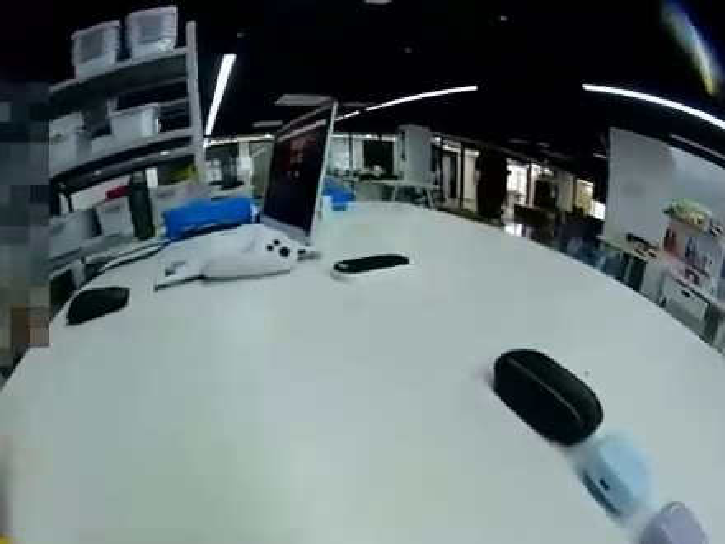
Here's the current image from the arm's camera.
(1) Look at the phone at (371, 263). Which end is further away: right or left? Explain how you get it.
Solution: Ends: right (409, 258); left (333, 268)
Axis, left to right (right, down, forward): x=0.80, y=-0.14, z=0.58
Result: the right end
